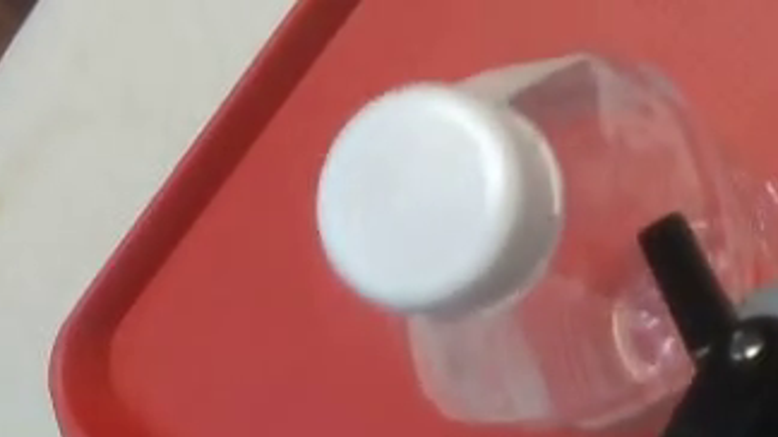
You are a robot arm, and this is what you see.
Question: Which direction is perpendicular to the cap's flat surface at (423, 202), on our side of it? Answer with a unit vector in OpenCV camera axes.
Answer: x=-0.38, y=-0.16, z=-0.91

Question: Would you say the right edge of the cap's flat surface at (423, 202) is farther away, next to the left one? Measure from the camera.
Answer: No.

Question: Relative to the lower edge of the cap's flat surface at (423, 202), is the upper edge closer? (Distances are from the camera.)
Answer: No.

